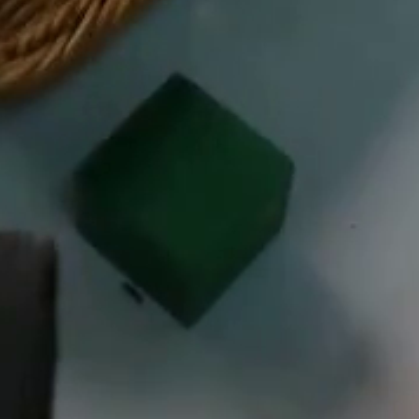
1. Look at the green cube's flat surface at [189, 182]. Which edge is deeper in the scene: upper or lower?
the upper edge
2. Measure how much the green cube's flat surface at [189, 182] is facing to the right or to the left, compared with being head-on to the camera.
2 degrees to the right
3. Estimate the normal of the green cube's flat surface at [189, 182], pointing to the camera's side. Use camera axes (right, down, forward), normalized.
(0.05, -0.41, -0.91)
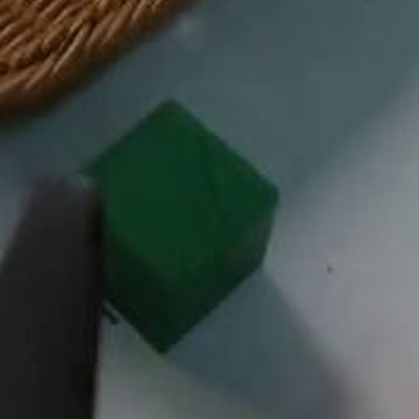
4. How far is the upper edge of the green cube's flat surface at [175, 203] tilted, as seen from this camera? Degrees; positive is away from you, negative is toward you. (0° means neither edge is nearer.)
29
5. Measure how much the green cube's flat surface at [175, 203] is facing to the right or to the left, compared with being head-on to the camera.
7 degrees to the right
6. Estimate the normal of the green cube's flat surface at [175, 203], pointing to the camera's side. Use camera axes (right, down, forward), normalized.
(0.13, -0.48, -0.86)
